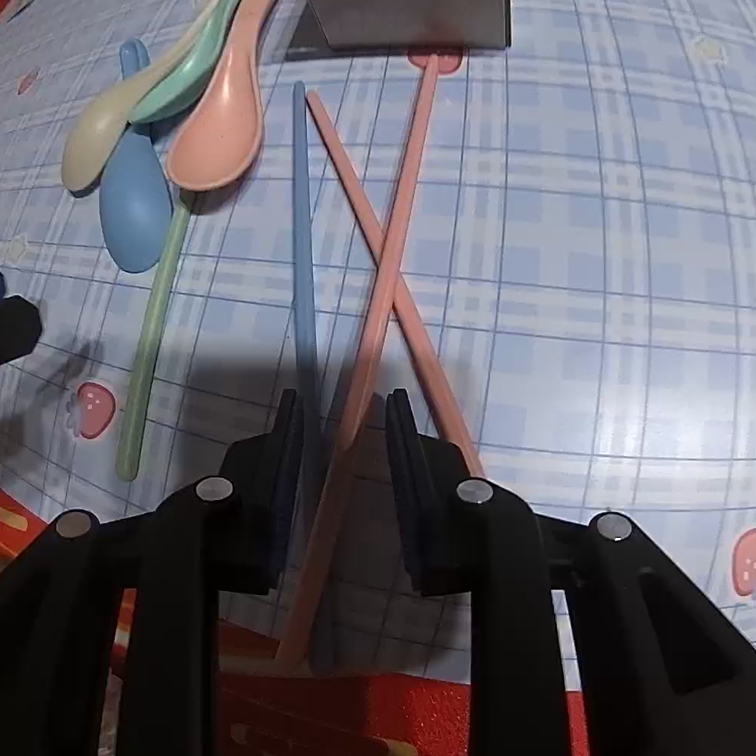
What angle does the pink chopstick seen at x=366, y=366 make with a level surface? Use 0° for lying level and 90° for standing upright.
1 degree

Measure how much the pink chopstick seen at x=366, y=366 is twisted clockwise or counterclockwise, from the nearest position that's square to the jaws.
clockwise by 16 degrees

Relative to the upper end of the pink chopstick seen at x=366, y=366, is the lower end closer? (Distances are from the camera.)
yep

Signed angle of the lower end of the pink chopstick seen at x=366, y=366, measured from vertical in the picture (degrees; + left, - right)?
13

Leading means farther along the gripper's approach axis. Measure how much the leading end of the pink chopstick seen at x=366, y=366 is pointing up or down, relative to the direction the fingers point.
up by 58 degrees

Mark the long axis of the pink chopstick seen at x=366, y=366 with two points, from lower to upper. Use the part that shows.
x=286, y=670 and x=433, y=54

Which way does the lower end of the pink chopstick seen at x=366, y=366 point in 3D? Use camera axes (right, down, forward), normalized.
[-0.22, 0.97, -0.10]

